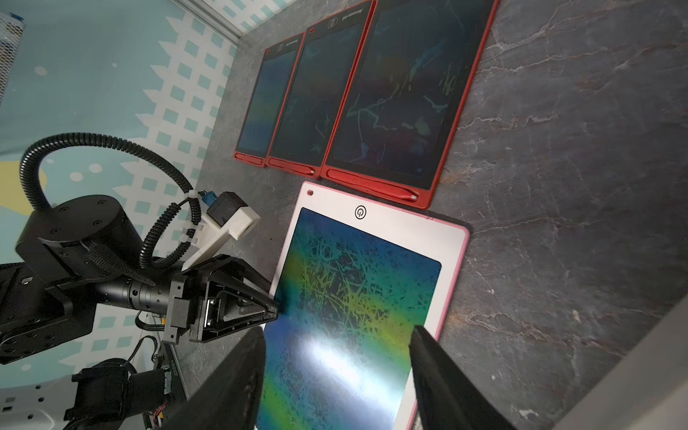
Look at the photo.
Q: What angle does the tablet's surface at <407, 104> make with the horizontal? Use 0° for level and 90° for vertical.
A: 0°.
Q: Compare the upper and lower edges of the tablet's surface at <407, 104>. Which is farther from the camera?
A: Upper.
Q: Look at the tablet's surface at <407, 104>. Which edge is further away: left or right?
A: Left.
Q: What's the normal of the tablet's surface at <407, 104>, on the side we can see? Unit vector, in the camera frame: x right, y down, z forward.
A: [-0.65, -0.19, -0.74]
